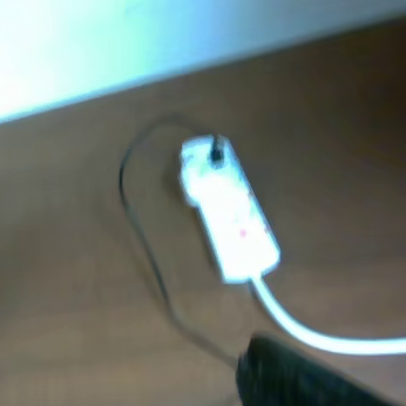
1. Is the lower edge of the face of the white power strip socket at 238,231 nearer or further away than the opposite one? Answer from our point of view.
Nearer.
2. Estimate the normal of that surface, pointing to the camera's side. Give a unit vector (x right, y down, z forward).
[-0.01, -0.56, -0.83]
